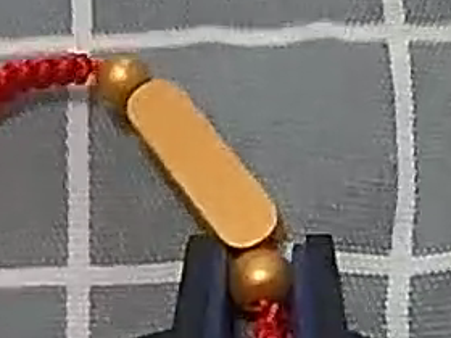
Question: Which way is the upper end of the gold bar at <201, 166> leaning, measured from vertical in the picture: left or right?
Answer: left

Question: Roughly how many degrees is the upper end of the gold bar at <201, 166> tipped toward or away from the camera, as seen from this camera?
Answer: away from the camera by 30°

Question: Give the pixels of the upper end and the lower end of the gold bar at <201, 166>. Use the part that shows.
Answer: <138, 87> and <264, 245>

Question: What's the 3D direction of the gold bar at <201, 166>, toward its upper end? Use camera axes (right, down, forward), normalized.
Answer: [-0.55, -0.68, 0.48]

